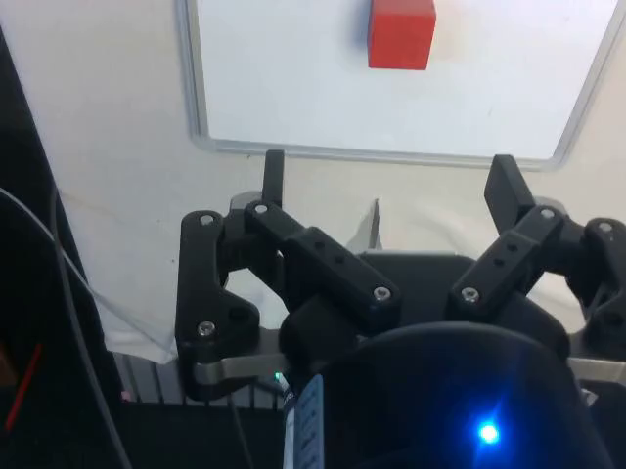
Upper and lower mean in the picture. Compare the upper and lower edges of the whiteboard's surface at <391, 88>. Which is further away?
Lower.

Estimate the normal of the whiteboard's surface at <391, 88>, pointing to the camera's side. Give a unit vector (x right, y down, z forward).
x=-0.04, y=0.71, z=-0.70

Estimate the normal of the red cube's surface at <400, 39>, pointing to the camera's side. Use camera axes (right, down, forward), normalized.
x=-0.08, y=0.77, z=-0.63

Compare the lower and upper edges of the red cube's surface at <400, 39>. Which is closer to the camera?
Upper.

